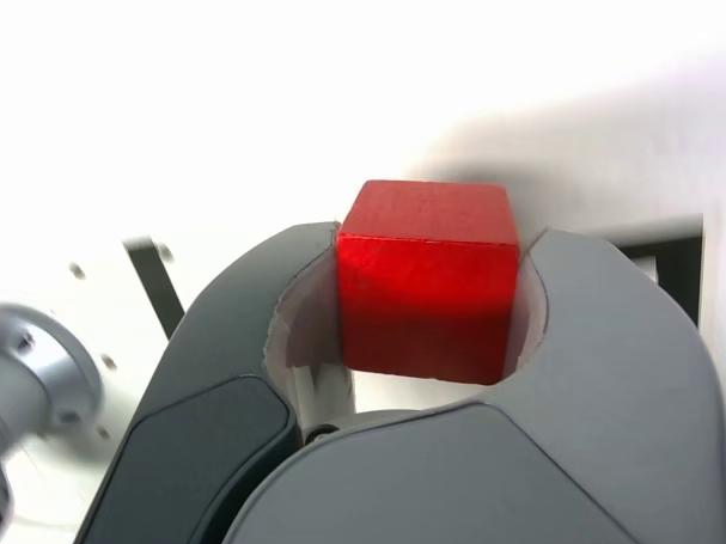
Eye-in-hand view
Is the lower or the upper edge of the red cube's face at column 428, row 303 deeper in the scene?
lower
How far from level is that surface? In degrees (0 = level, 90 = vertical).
1°
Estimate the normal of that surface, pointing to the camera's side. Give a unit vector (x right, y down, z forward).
x=-0.17, y=0.43, z=-0.89
